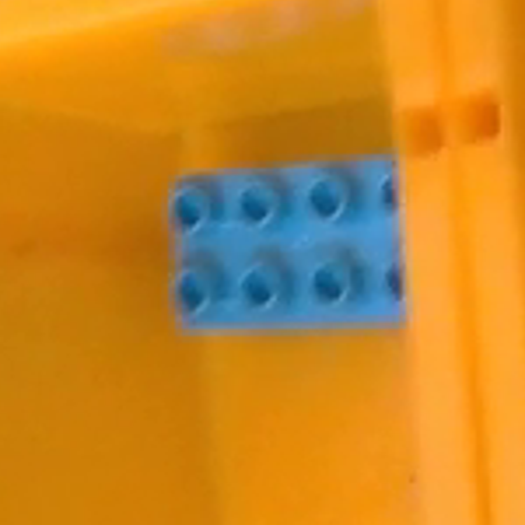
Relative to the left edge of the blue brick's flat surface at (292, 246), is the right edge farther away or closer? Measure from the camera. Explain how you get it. Normal (right, down, forward): x=-0.62, y=0.01, z=-0.79
Result: closer
